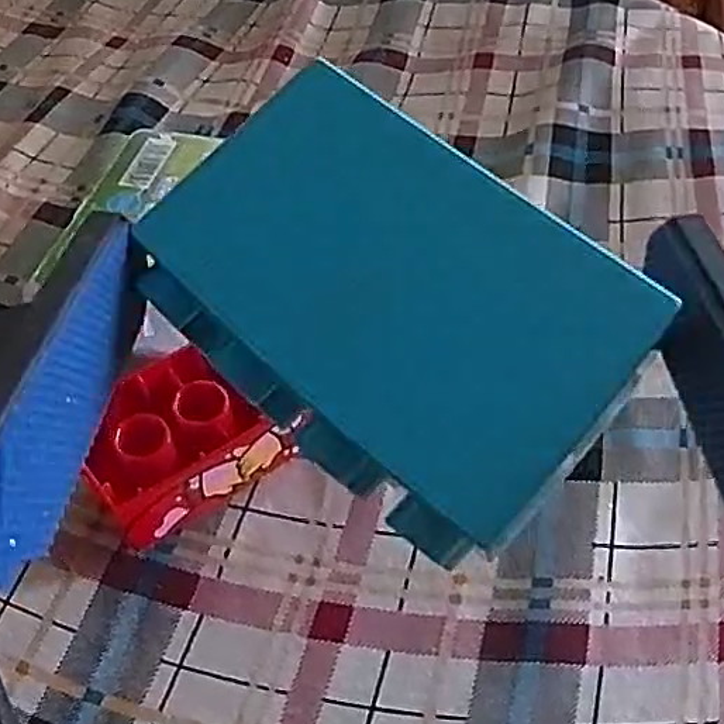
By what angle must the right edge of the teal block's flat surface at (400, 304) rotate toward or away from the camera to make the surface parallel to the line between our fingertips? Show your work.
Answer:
Normal (right, down, forward): x=-0.13, y=-0.28, z=-0.95
Line between the fingertips: x=1.00, y=0.01, z=-0.03
Result: turn it 6 degrees away from the camera
